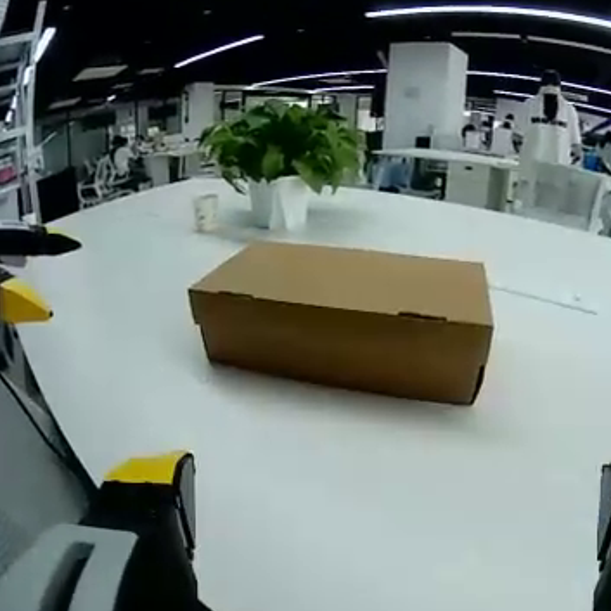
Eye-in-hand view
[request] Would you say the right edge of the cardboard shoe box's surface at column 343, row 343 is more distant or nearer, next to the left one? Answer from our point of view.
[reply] nearer
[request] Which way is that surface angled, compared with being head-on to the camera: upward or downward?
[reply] downward
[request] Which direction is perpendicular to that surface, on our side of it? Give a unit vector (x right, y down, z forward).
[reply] [-0.37, 0.48, -0.80]
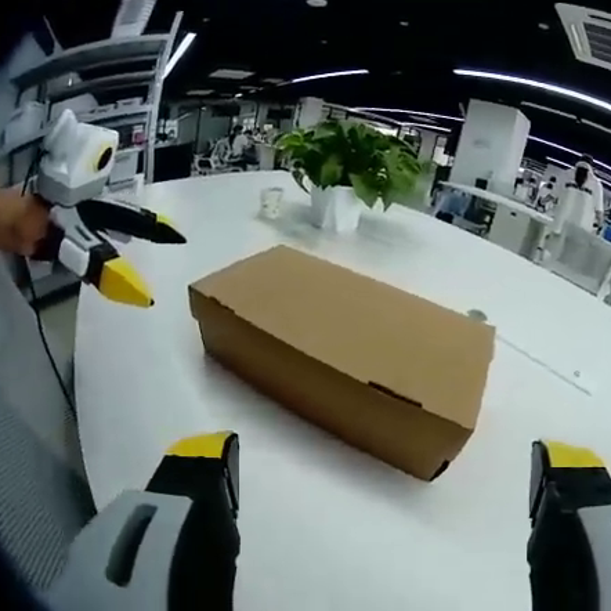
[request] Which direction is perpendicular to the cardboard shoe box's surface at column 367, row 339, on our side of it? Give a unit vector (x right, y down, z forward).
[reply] [0.05, -0.84, -0.54]
